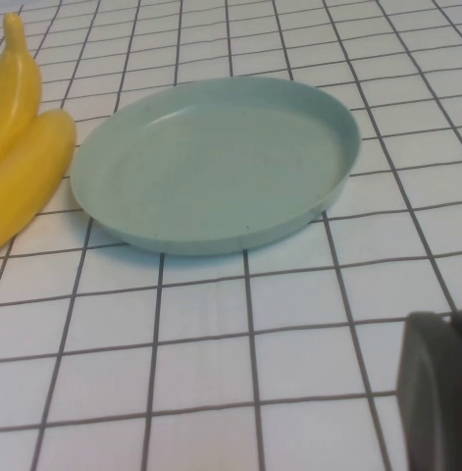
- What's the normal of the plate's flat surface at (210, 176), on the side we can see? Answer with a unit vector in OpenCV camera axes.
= (-0.11, -0.75, -0.65)
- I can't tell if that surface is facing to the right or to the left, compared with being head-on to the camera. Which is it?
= Left
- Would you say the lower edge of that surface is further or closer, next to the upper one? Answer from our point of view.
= Closer
